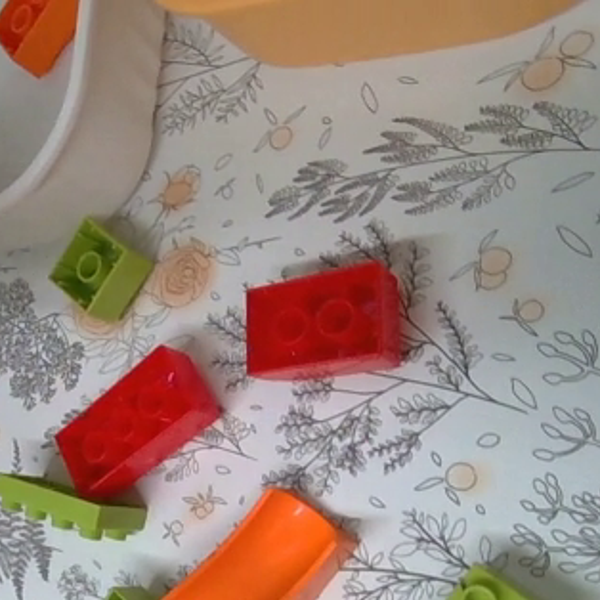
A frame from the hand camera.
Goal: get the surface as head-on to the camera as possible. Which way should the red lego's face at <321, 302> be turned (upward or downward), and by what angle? turn it 10 degrees down
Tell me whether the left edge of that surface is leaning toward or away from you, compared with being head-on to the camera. away
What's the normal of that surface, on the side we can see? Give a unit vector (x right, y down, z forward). [-0.41, -0.16, -0.90]
